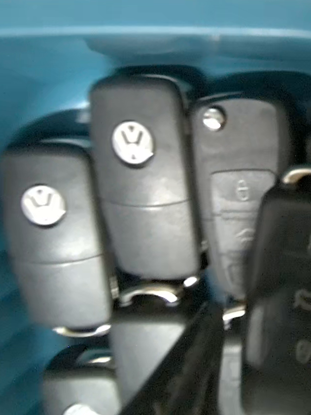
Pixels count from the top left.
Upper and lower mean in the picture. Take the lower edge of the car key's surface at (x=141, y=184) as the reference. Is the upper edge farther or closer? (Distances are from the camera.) closer
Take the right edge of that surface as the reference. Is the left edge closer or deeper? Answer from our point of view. deeper
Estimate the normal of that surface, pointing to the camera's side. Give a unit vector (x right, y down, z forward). x=-0.50, y=0.40, z=-0.77
